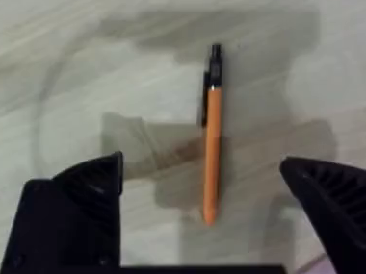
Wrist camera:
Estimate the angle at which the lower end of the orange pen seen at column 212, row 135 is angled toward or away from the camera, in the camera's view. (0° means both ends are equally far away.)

8° away from the camera

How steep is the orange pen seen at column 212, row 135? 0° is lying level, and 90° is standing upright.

0°

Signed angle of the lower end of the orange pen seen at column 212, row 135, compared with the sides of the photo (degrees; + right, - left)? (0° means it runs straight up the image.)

-2

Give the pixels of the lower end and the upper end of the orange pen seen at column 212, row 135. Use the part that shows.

column 210, row 225 and column 215, row 44

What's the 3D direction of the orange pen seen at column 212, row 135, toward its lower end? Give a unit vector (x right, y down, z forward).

(-0.01, 0.99, 0.13)

